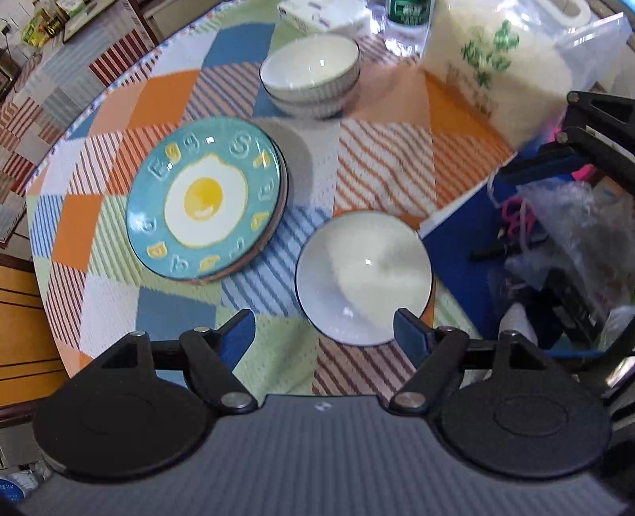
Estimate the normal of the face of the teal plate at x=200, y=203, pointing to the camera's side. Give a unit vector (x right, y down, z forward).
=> [-0.09, -0.21, -0.97]
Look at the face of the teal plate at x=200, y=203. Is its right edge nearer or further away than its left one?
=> nearer
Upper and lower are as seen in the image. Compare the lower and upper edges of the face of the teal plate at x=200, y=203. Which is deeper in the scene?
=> upper
